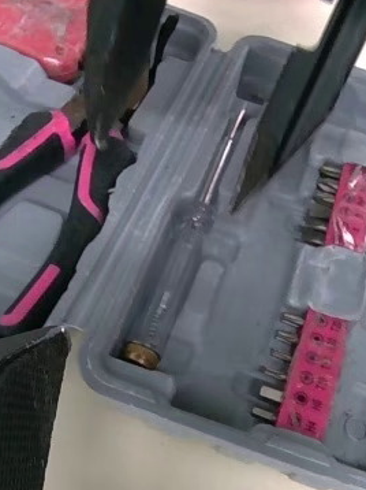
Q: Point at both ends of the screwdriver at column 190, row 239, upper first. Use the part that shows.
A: column 242, row 107 and column 140, row 366
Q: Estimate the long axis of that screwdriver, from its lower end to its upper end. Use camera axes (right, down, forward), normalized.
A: [0.32, -0.79, 0.52]
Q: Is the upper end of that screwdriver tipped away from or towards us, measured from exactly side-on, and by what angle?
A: Away from us by 35 degrees.
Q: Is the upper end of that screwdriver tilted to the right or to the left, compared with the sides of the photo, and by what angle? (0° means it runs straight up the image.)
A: To the right by 22 degrees.
